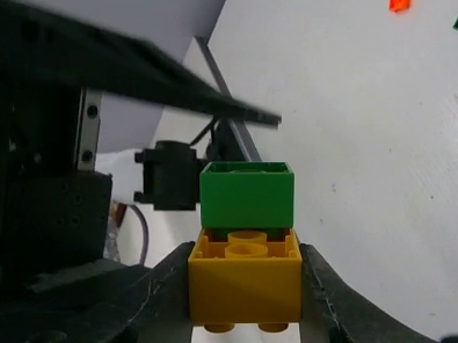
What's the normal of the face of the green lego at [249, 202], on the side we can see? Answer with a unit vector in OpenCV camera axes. (-0.07, 0.12, -0.99)
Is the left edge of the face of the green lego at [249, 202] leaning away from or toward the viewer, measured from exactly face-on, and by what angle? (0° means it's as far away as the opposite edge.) away by 2 deg
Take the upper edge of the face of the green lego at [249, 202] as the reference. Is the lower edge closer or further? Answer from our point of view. further
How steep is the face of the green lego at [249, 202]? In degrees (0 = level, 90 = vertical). 58 deg
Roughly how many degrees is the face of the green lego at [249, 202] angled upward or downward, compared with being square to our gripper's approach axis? up by 40 deg
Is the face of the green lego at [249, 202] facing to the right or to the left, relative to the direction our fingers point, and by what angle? right by 1 deg
